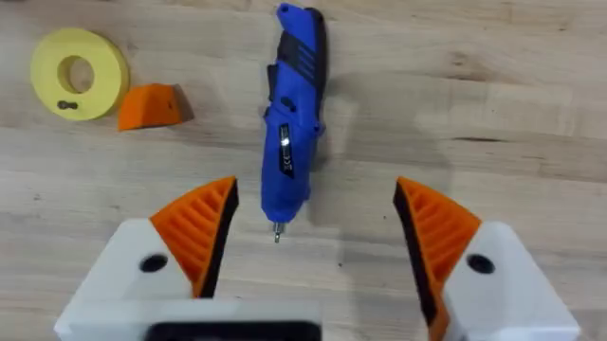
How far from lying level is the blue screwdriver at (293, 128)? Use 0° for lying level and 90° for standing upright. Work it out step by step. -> Ends: lower (276, 242); upper (310, 7)
Axis, upper to lower (right, down, forward): x=-0.15, y=0.98, z=0.13
Up: x=-0.02, y=0.17, z=-0.98
Result: 3 degrees.
